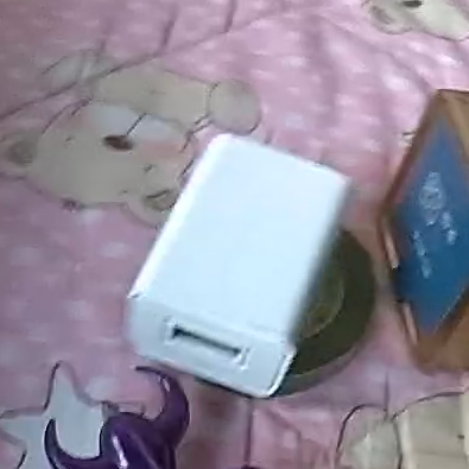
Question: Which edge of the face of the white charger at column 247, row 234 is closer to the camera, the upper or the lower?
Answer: lower

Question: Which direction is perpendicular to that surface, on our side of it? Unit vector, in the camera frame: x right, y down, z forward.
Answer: x=0.09, y=-0.59, z=-0.80

